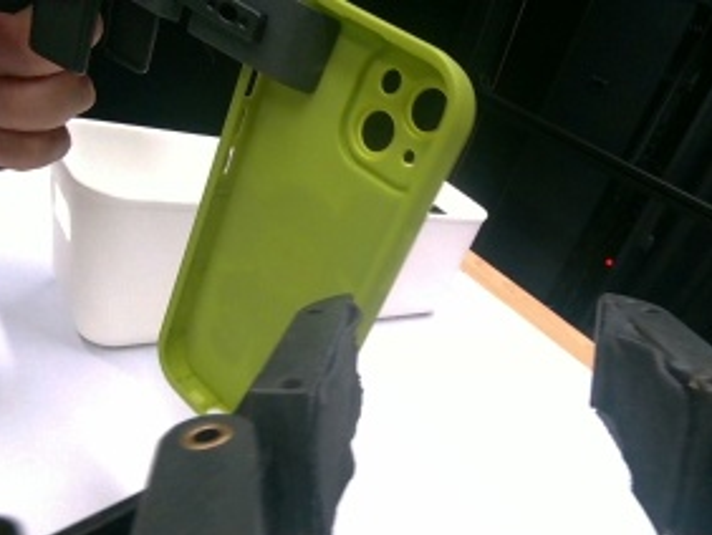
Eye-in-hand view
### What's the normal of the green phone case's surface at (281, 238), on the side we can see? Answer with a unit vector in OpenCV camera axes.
[-0.63, 0.08, -0.78]

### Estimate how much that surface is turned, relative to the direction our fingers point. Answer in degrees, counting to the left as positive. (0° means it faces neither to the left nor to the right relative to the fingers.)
32

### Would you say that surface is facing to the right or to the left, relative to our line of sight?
to the left

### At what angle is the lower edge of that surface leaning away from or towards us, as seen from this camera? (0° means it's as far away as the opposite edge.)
3° away from us

